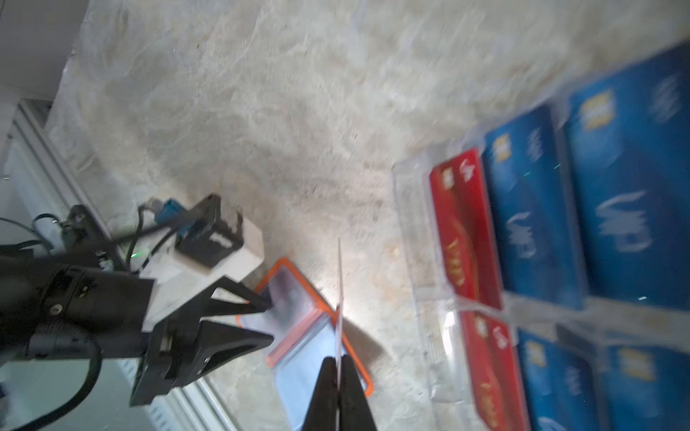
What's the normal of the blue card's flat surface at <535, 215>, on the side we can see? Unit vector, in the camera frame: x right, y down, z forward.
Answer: [-0.88, 0.18, -0.44]
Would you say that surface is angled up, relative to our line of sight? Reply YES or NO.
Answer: NO
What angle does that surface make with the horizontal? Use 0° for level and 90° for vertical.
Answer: 47°
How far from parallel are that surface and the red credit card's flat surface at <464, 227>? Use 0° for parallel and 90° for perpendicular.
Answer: 6°
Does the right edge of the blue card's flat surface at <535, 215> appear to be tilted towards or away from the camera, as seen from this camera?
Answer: towards
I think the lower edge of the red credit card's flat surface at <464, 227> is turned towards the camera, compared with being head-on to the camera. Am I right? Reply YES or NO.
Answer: NO
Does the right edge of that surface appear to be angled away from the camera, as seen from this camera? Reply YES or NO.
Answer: NO
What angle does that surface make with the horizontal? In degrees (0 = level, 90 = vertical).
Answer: 53°
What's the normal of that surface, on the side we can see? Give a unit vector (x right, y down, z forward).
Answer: [-0.92, 0.20, -0.35]
